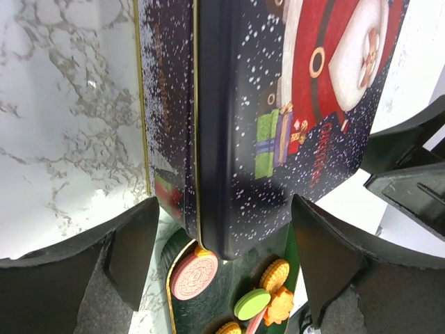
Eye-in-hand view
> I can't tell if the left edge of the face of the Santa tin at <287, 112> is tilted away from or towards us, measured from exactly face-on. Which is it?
towards
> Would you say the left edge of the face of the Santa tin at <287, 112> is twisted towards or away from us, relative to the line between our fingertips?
towards
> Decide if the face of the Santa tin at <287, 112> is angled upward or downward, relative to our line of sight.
down
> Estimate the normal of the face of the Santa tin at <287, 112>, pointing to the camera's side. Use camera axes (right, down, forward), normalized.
(0.69, 0.36, -0.62)
